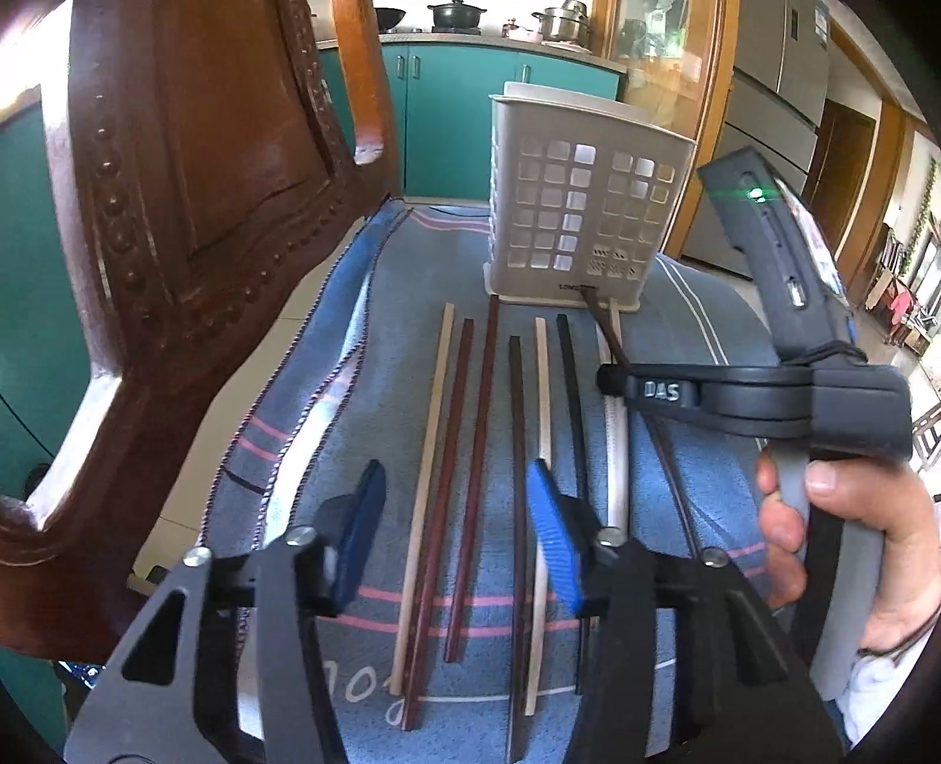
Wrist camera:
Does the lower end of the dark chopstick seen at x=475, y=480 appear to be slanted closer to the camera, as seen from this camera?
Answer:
yes
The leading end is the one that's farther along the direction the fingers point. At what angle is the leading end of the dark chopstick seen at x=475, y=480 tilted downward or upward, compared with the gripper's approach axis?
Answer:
up by 32°
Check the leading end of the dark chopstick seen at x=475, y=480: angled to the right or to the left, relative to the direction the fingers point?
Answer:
right
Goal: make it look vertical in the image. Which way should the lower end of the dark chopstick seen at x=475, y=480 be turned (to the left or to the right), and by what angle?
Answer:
turn it right by 7°
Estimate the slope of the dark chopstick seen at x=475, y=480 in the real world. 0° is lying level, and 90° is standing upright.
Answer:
1°
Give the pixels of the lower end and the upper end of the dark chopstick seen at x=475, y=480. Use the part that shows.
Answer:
x=449, y=662 and x=494, y=295
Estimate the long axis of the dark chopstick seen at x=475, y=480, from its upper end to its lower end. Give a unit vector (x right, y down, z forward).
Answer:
(-0.11, 0.73, -0.68)
